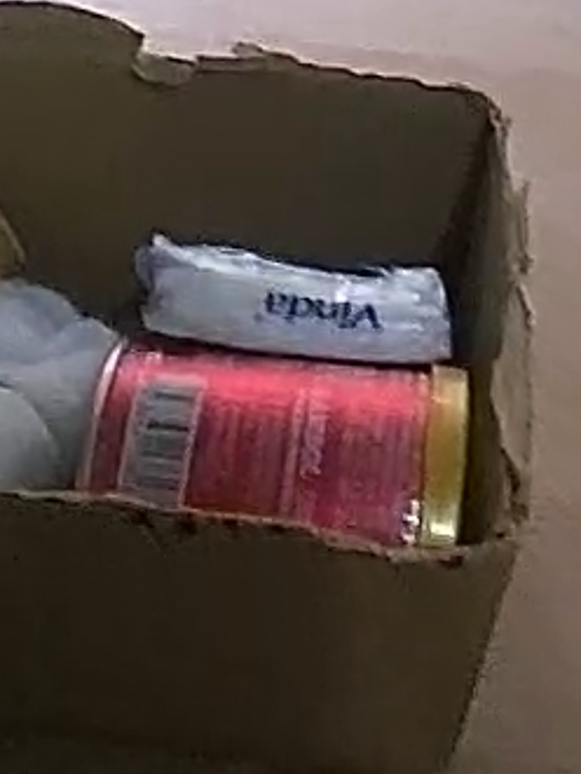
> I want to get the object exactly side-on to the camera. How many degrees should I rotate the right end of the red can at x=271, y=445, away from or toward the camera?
Turn it 6° away from the camera
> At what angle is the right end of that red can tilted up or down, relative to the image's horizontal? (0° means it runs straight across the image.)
8° down
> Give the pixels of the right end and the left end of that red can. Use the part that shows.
x=465, y=472 and x=76, y=419
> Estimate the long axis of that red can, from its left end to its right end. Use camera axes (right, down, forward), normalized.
x=0.99, y=0.13, z=-0.09
